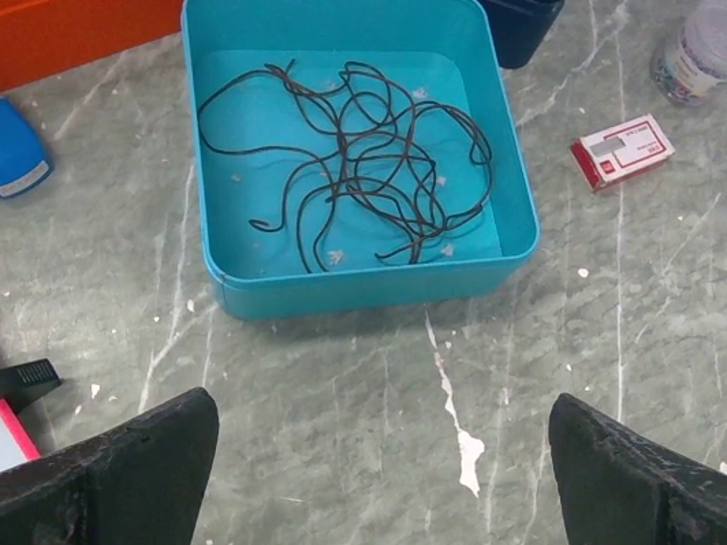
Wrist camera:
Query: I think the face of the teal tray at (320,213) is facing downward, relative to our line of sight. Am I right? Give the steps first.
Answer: Normal (right, down, forward): x=0.15, y=-0.34, z=-0.93
Result: no
